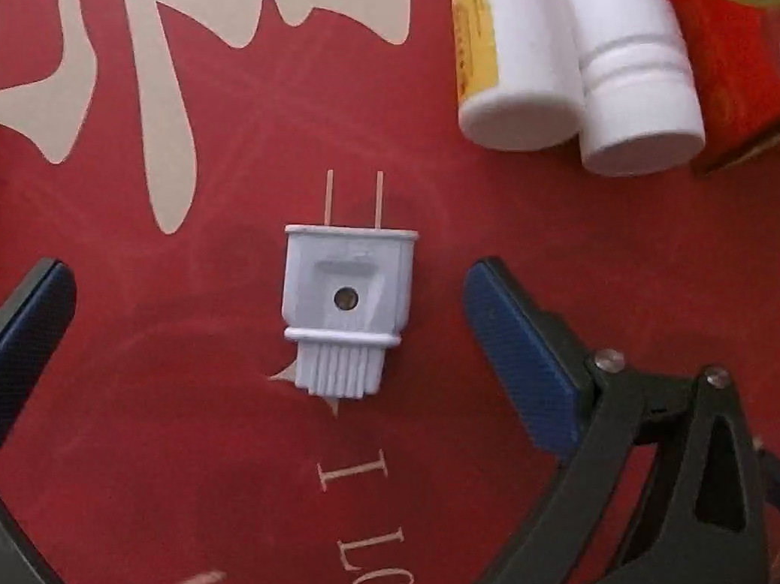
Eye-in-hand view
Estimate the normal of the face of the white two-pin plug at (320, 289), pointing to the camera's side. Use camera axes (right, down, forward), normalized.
[0.05, 0.06, -1.00]
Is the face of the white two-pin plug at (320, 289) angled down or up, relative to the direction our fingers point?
Up
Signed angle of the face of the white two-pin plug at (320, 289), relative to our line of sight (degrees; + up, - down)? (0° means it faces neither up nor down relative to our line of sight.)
-3
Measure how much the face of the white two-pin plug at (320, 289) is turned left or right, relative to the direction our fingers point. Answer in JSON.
{"direction": "left", "degrees": 15}
